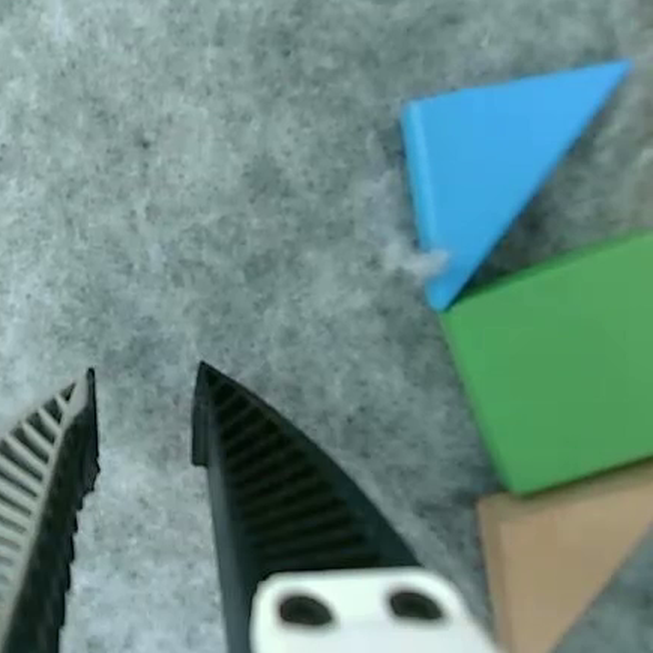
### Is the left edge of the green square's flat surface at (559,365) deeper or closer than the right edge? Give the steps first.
Normal (right, down, forward): x=0.09, y=0.18, z=-0.98
Result: Closer.

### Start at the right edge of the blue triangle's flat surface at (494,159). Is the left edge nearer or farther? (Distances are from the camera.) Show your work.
Normal (right, down, forward): x=0.11, y=0.14, z=-0.98
Result: Nearer.

